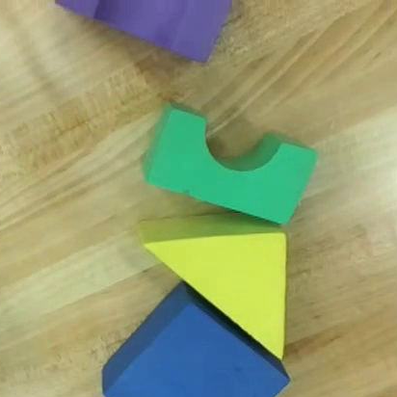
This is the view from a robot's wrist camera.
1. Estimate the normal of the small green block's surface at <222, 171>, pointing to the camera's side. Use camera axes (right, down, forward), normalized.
(0.14, 0.20, -0.97)
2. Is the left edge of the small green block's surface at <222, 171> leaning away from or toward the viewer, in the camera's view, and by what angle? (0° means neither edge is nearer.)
10 deg toward the viewer
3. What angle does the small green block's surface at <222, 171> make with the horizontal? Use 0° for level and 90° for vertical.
2 deg
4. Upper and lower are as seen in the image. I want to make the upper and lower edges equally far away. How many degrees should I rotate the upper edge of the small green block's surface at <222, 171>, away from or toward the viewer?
turn it 10 deg away from the viewer
